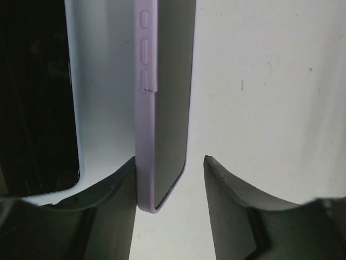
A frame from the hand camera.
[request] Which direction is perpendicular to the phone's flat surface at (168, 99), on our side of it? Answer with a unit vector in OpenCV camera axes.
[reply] (0.96, 0.12, -0.26)
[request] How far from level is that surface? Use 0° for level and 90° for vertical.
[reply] 48°
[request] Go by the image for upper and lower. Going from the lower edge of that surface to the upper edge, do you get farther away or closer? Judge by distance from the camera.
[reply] closer
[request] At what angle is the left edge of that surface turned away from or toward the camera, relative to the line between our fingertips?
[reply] toward by 74°
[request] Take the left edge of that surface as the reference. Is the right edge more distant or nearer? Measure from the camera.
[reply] more distant
